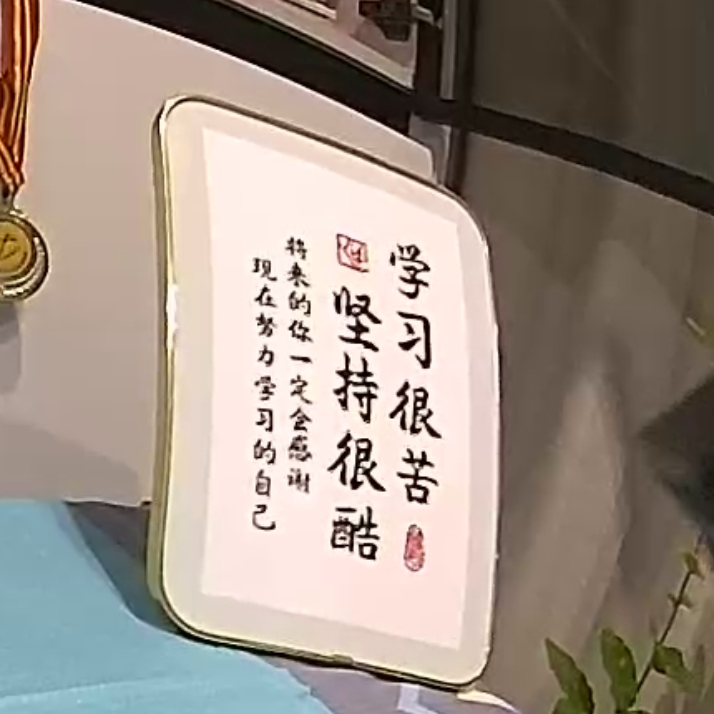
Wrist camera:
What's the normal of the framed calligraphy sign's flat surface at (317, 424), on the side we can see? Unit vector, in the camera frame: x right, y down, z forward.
[0.58, -0.22, -0.79]

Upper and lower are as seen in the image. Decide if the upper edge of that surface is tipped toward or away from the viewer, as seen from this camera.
away

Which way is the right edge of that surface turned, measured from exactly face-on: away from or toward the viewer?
away

